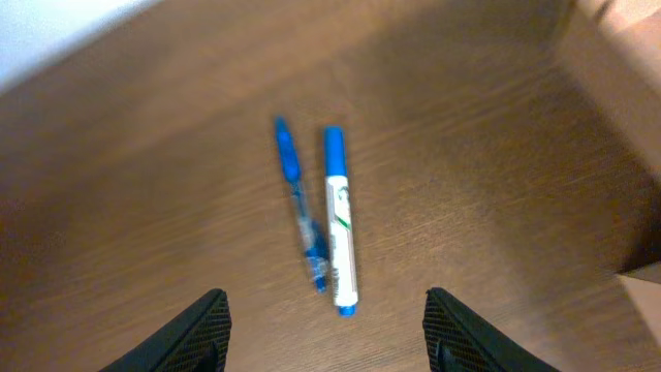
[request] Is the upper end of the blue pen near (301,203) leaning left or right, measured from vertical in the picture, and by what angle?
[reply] 16° left
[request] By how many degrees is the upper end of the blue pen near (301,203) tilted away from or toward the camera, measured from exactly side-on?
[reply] 7° away from the camera
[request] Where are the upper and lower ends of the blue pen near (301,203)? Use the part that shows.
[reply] (277,117) and (326,291)
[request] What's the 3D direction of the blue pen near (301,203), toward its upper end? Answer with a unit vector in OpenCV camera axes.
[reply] [-0.28, -0.95, 0.14]
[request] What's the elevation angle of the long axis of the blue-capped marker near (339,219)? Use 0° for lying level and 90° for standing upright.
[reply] 1°
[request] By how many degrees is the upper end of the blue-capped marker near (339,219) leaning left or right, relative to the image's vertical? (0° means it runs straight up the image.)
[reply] 5° left
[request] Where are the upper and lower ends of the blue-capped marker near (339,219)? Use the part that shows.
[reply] (332,127) and (347,316)
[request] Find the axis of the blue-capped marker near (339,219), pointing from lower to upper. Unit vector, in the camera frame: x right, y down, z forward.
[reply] [-0.08, -0.99, 0.12]
